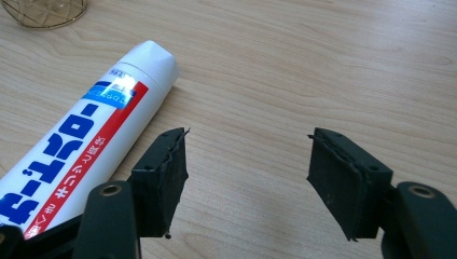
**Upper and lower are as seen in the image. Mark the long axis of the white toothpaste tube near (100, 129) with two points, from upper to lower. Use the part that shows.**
(167, 51) and (11, 232)

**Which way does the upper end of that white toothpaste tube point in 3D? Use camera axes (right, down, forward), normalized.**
(0.47, -0.79, 0.39)

